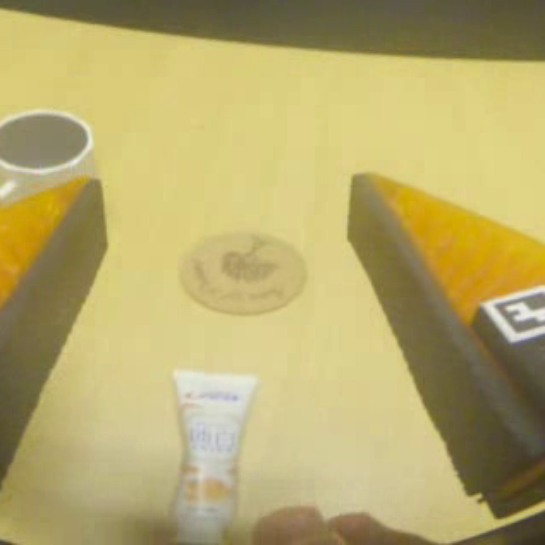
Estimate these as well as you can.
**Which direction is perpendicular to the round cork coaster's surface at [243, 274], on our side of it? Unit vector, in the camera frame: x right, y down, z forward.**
[0.11, -0.52, -0.85]

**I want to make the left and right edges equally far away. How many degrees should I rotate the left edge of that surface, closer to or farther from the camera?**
turn it farther from the camera by 5°

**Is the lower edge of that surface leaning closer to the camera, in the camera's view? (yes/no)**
yes

